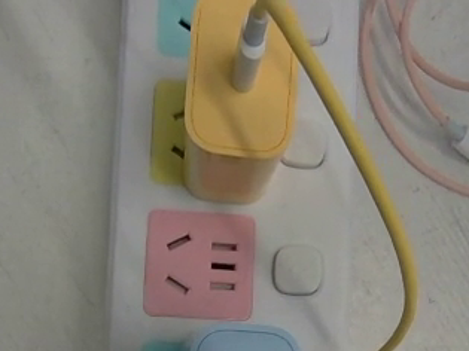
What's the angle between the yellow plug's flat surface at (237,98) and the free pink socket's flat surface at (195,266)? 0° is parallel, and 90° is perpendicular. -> 2°.
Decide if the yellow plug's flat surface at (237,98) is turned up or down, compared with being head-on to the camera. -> Up.
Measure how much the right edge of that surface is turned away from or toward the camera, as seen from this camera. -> Away by 7°.
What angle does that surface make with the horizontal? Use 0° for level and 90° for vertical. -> 3°.
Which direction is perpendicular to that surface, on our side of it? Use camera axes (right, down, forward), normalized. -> (0.10, -0.28, -0.95)
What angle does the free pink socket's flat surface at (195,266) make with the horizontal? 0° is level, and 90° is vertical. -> 1°.
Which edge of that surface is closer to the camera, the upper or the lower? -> Lower.
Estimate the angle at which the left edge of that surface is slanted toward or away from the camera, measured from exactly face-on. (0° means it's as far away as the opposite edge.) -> Toward by 3°.
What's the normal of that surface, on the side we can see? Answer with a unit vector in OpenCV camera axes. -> (0.11, -0.32, -0.94)
